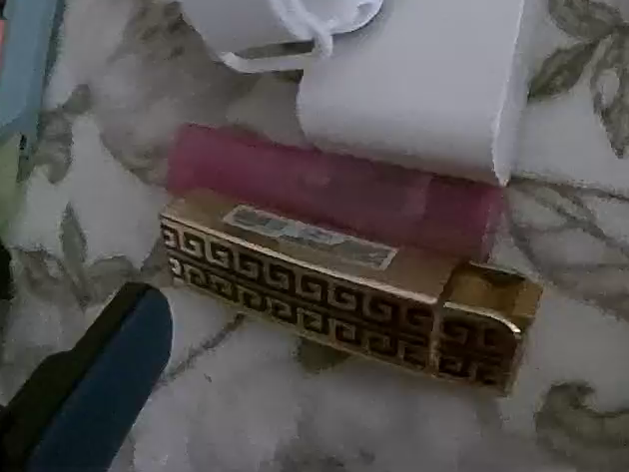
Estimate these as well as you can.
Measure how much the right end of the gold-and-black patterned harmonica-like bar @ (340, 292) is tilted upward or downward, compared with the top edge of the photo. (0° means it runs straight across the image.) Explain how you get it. Ends: right (527, 343); left (157, 227)
Result: downward by 17 degrees
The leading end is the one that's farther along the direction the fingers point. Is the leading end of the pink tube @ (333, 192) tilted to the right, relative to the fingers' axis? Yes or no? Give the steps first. Ends: left (171, 145); right (497, 233)
Axis, right to left (right, down, forward): (-0.88, -0.26, 0.41)
Fingers: (0.15, -0.45, 0.88)
Result: no
